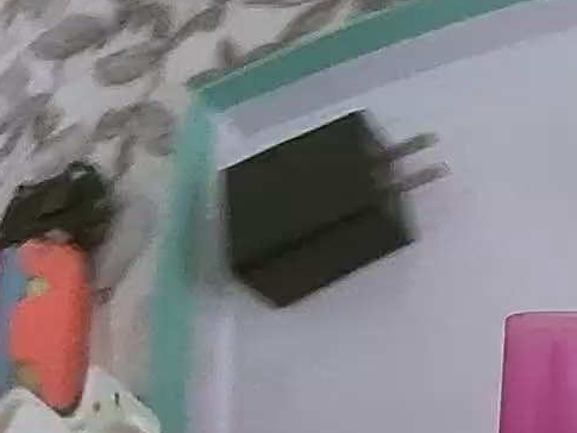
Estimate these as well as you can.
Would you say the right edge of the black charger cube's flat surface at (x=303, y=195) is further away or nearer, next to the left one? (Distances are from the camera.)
nearer
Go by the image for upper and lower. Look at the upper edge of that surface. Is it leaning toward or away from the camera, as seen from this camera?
away
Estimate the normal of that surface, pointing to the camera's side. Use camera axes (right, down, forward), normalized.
x=-0.48, y=-0.46, z=-0.74
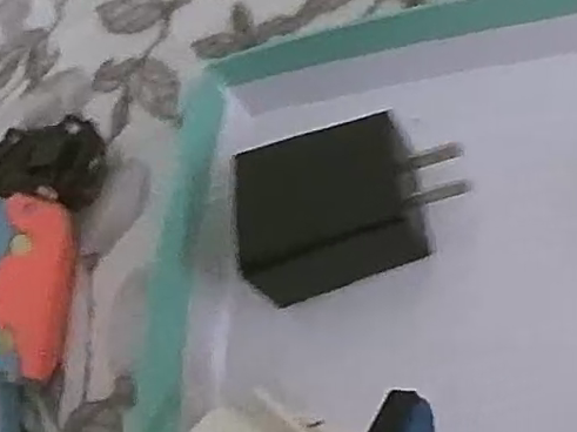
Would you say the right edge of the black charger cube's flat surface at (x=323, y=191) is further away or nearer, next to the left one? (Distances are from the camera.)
nearer
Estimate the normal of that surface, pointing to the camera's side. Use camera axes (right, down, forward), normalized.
x=-0.40, y=-0.44, z=-0.80
